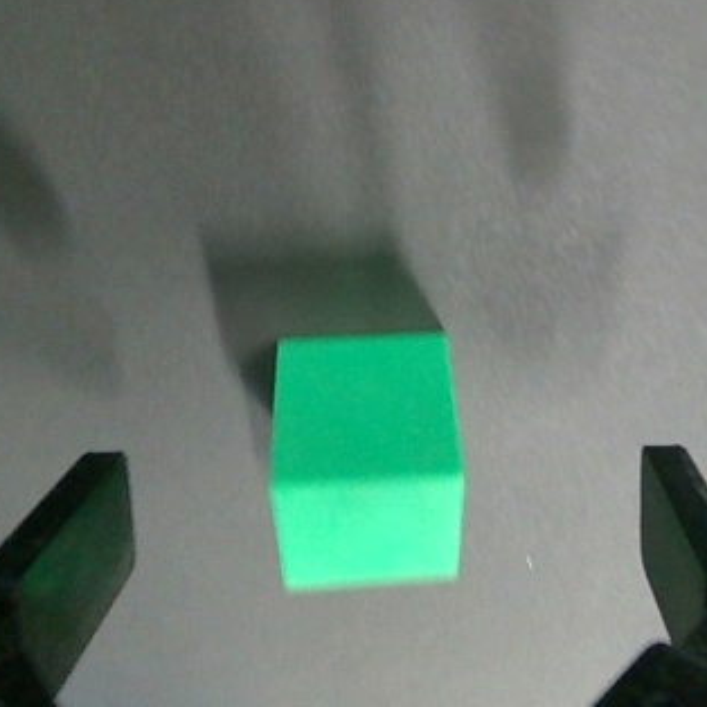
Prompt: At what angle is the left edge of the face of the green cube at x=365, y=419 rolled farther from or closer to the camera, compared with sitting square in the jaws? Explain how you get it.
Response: Normal (right, down, forward): [-0.03, -0.61, -0.79]
Line between the fingertips: [0.99, -0.01, -0.11]
Result: 3° closer to the camera

